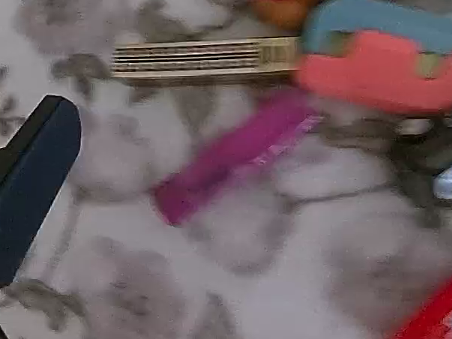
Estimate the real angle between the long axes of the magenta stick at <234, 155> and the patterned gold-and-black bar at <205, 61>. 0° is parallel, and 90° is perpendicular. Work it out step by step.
Ends: right <310, 97>; left <156, 210>
Axis, left to right (right, down, forward): x=0.78, y=-0.59, z=-0.19
Other ends: right <298, 57>; left <111, 63>
Other axis, left to right: x=0.98, y=0.00, z=-0.22
Result: 36°
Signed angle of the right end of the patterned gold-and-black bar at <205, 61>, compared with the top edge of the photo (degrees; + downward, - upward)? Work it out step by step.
Ends: right <298, 57>; left <111, 63>
Result: -2
